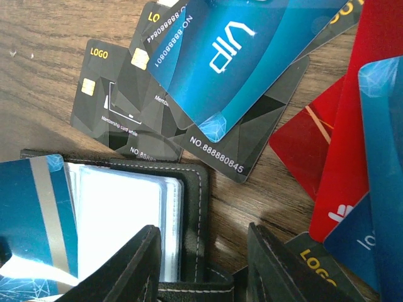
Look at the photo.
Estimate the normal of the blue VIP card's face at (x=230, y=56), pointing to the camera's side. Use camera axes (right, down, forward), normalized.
x=-0.48, y=0.03, z=-0.88
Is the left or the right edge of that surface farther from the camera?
Left.
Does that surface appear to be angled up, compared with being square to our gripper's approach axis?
Yes.
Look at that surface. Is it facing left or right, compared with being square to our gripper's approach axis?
Left.
